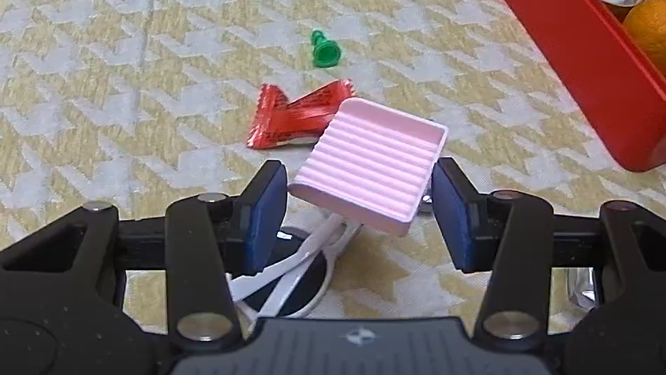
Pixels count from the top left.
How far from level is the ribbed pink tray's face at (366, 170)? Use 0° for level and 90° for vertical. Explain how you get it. Normal (right, down, forward): x=-0.08, y=-0.59, z=-0.81
Up: x=0.11, y=-0.49, z=-0.86
Result: 12°
